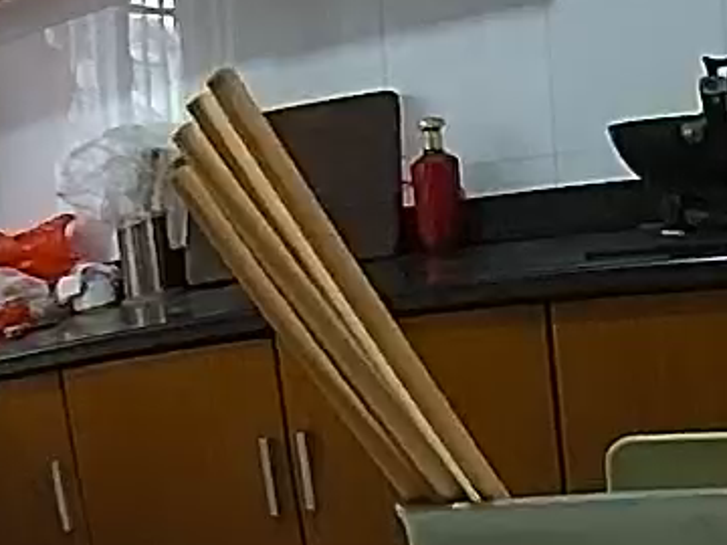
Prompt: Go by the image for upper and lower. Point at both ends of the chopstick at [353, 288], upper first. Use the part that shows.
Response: [214, 73] and [499, 502]

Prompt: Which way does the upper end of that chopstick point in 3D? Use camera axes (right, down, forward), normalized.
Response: [-0.55, -0.82, -0.16]

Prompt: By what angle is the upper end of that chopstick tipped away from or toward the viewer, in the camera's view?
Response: 10° toward

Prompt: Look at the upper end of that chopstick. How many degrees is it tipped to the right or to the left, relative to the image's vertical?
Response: 34° left

